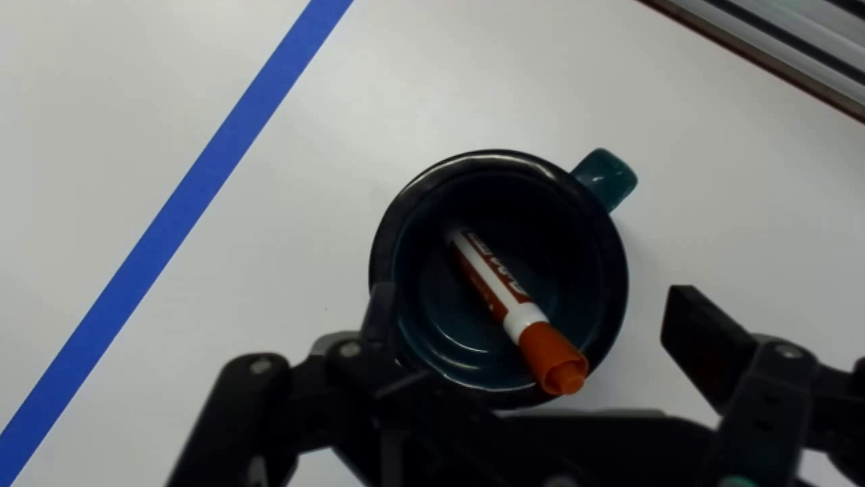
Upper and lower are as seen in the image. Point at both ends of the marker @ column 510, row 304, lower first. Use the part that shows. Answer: column 577, row 391 and column 448, row 224
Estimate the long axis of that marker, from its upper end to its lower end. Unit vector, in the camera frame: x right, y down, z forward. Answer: (0.34, 0.50, -0.80)
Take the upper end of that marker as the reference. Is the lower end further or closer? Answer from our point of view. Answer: Closer
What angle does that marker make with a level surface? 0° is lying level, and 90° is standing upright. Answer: 45 degrees
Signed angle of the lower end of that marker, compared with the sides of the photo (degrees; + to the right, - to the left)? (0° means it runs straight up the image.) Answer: 38
